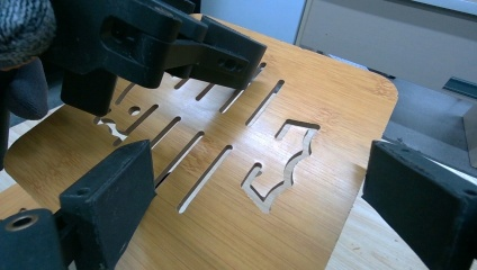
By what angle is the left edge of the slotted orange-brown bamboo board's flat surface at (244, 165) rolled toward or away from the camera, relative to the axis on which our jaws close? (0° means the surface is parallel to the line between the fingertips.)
Away from the camera by 6°.
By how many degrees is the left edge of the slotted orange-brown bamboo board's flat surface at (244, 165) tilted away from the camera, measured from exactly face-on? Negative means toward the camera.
4
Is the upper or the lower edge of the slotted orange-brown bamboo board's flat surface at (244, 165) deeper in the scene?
The upper edge.
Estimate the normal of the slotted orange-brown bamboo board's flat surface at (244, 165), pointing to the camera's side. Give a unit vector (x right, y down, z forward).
x=-0.09, y=-0.51, z=-0.85
